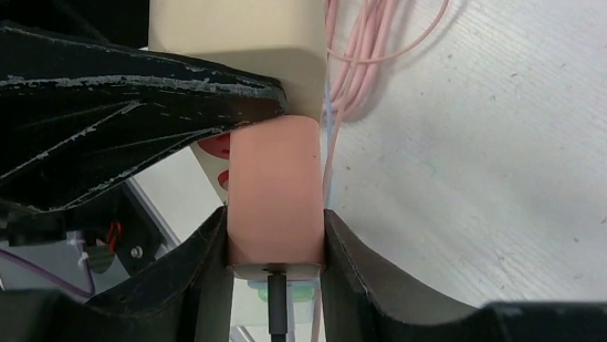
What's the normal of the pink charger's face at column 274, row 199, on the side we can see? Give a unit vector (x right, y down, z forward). (0.04, -0.22, -0.97)
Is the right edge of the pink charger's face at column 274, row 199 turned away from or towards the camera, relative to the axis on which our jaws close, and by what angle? 0°.
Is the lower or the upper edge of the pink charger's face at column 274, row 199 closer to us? The lower edge.
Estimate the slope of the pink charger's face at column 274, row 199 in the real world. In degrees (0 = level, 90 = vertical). 38°.
